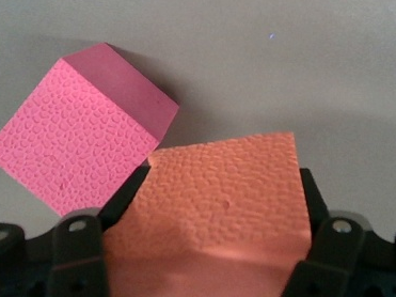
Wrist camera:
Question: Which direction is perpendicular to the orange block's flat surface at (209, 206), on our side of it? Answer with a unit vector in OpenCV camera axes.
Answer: (-0.11, -0.85, -0.51)

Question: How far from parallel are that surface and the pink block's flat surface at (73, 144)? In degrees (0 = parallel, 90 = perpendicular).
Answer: 79 deg

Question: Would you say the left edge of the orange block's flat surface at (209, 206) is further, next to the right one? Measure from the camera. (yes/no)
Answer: yes

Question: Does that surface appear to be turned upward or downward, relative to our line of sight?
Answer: up

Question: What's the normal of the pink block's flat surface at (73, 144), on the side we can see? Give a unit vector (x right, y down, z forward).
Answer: (-0.11, 0.35, -0.93)

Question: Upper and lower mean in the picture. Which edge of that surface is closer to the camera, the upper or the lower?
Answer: upper

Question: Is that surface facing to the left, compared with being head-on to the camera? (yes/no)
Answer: yes

